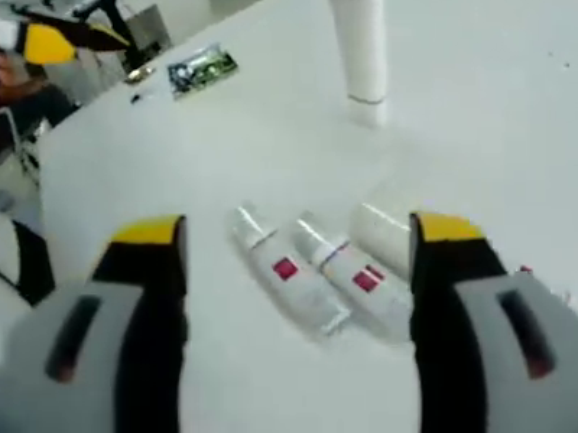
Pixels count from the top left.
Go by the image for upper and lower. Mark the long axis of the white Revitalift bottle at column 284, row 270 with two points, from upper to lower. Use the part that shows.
column 233, row 210 and column 339, row 326
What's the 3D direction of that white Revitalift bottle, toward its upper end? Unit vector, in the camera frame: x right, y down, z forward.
[-0.58, -0.60, 0.55]
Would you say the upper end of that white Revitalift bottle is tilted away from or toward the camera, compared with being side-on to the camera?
away
